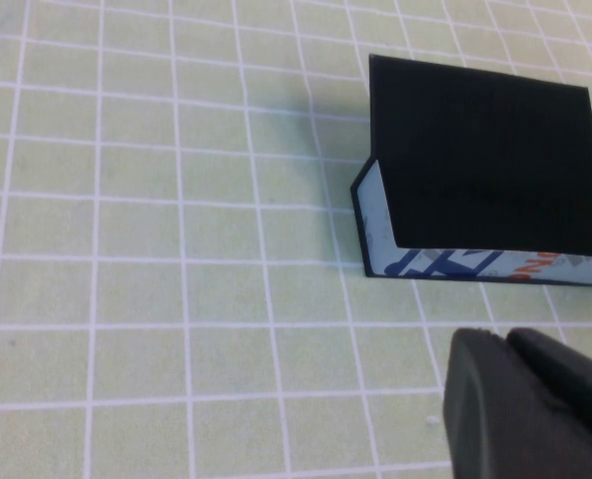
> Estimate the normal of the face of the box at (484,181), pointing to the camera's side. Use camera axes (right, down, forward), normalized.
[0.23, -0.33, -0.92]
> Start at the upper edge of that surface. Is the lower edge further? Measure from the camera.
nope
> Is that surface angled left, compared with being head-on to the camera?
nope
